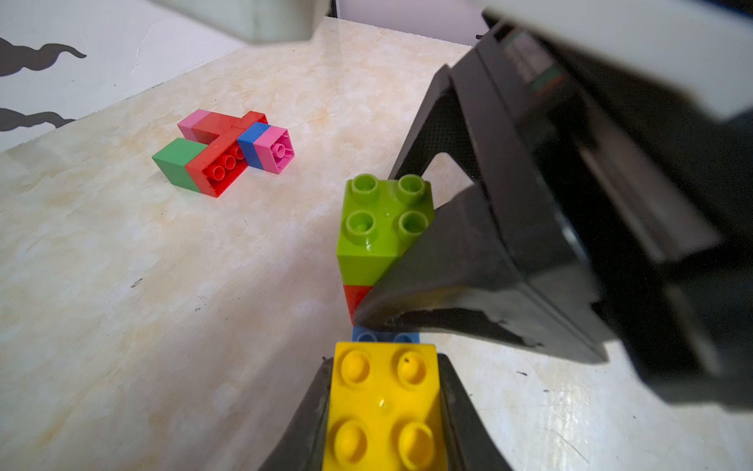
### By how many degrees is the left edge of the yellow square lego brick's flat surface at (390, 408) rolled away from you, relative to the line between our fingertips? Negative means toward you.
-2

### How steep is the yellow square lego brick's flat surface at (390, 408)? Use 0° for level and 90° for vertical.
7°

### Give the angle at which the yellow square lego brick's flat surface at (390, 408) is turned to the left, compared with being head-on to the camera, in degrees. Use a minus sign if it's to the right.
-4

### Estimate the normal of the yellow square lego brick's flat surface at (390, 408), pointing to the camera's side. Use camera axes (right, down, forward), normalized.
[0.03, -0.51, -0.86]

